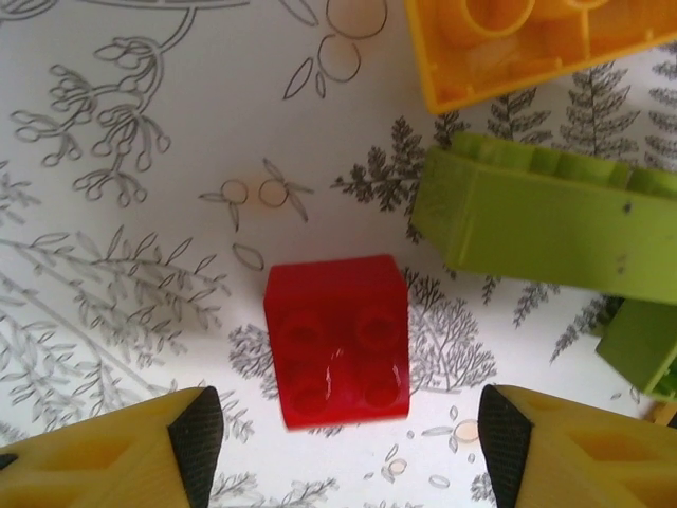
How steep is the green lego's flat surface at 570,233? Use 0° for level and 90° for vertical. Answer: 0°.
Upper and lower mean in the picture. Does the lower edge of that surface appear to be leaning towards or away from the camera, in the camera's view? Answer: Away from the camera.
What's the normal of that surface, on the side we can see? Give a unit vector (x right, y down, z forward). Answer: (0.06, 0.35, -0.93)
